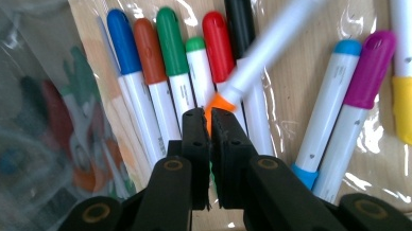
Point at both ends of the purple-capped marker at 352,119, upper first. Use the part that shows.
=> 387,31 and 321,198
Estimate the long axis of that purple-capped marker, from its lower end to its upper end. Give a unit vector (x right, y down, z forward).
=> [0.17, -0.94, -0.31]
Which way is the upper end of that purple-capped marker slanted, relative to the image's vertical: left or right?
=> right
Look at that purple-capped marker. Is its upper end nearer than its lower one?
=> yes
